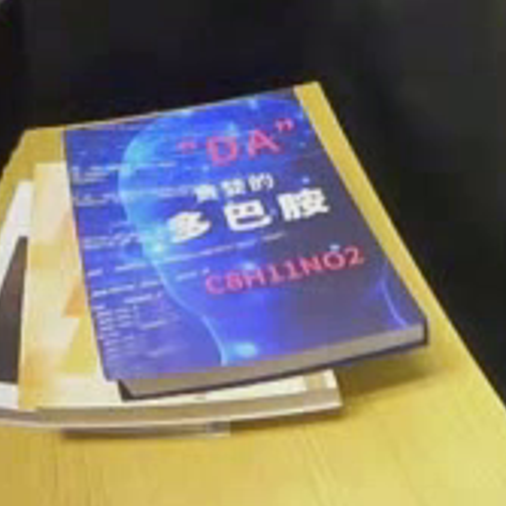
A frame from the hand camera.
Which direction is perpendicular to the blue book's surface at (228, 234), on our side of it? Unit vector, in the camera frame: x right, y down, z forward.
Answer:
(-0.21, -0.60, -0.77)
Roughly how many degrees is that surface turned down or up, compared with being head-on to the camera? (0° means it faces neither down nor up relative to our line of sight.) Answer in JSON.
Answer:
{"direction": "up", "degrees": 39}
